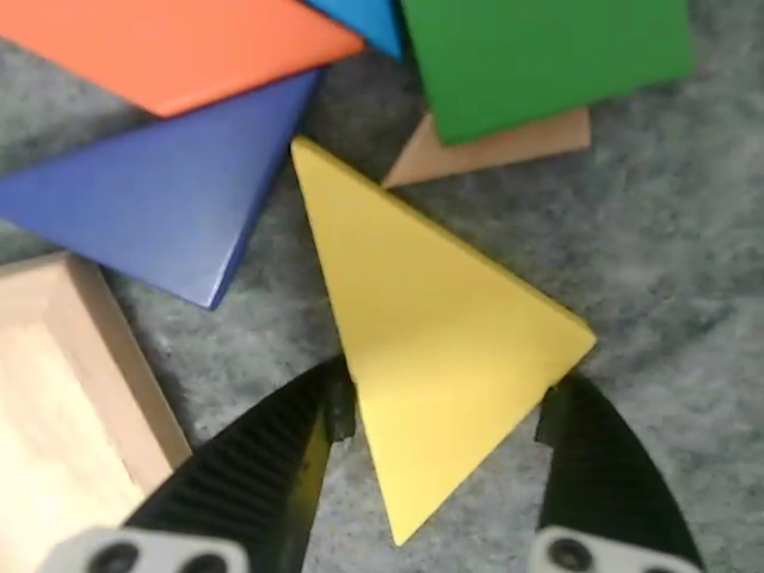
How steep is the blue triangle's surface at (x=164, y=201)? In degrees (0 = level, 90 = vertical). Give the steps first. Normal (right, down, forward): [-0.04, 0.36, -0.93]
Up: [-0.04, 0.42, -0.91]
Result: 3°.
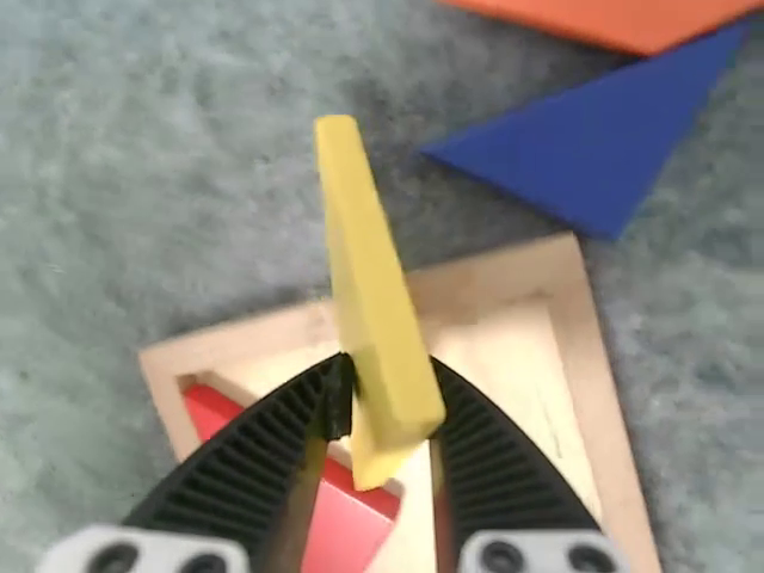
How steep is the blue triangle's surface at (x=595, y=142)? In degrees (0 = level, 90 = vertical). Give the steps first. Normal (right, down, forward): [-0.26, 0.22, -0.94]
Up: [-0.24, 0.25, -0.94]
Result: 2°.
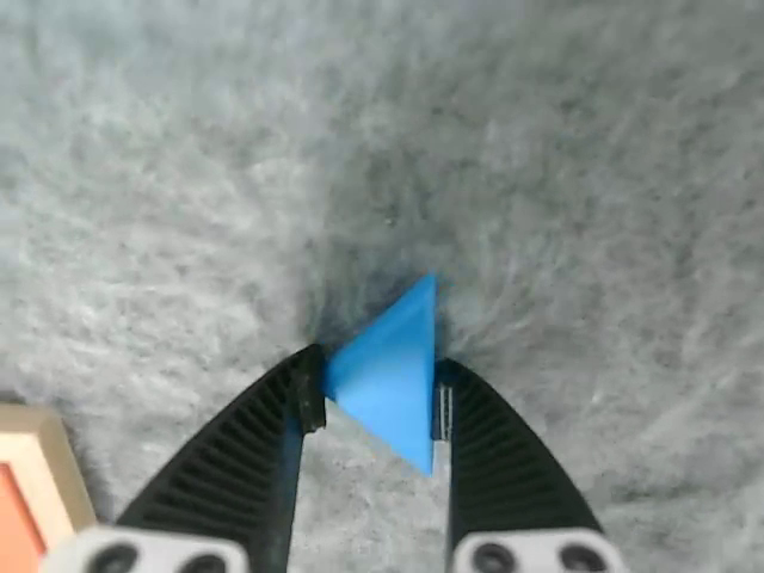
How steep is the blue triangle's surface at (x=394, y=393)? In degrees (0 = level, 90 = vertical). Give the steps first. Normal (right, down, forward): [-0.19, 0.40, -0.90]
Up: [-0.05, 0.53, -0.85]
Result: 11°.
